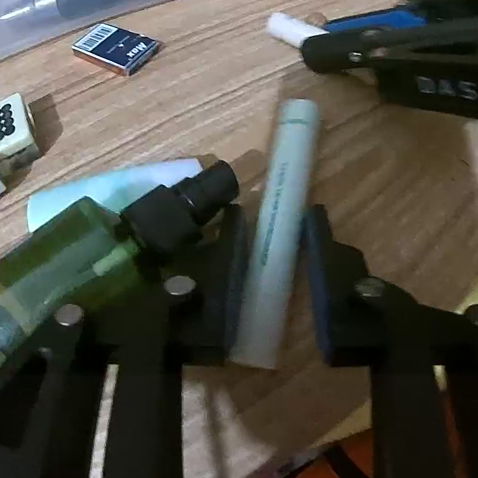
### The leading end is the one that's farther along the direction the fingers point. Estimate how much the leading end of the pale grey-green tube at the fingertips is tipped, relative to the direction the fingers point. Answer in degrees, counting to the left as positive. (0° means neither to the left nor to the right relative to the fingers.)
-11

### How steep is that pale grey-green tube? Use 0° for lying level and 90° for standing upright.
1°.

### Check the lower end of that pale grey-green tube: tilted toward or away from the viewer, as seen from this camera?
Toward the viewer.

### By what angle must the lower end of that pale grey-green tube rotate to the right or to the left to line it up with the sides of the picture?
Turn it 10° to the right.

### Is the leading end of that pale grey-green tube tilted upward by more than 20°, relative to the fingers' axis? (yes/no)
Yes.

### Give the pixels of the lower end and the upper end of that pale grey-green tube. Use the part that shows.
x=251, y=366 and x=300, y=99

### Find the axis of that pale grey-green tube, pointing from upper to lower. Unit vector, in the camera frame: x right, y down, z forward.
[-0.22, 0.89, -0.39]

